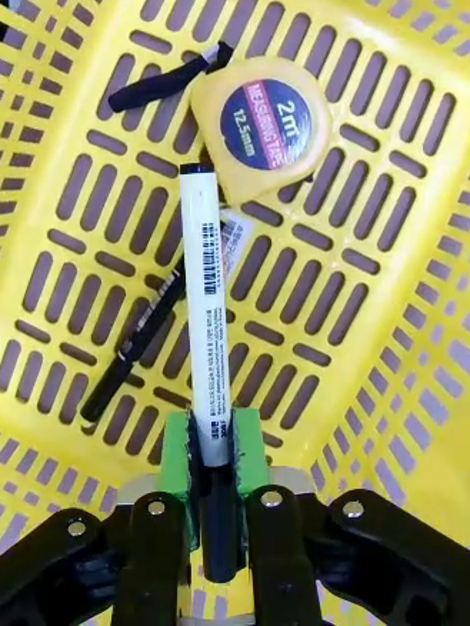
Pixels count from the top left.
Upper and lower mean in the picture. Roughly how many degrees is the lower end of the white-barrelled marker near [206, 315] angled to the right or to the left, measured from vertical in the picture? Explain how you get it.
Ends: lower [214, 466]; upper [196, 164]
Result: to the right by 4 deg
